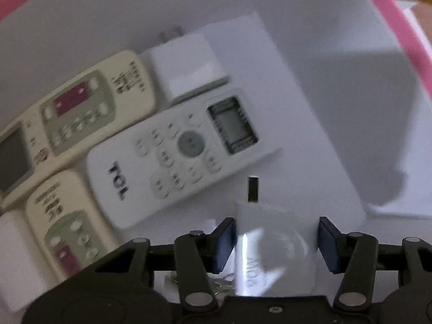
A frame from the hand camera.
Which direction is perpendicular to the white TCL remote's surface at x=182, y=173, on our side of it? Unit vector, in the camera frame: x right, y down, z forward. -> (0.11, -0.11, -0.99)
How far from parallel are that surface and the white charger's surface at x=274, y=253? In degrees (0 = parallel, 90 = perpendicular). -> 12°
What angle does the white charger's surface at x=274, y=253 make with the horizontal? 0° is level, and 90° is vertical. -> 13°
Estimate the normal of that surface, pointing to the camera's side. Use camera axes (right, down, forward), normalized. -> (-0.11, -0.15, -0.98)
